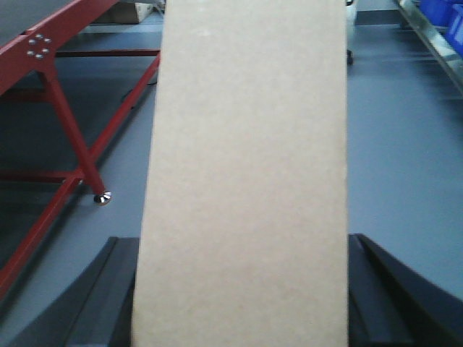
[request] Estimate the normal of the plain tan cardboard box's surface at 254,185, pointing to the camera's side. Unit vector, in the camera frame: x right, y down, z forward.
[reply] x=-0.04, y=-0.16, z=-0.99
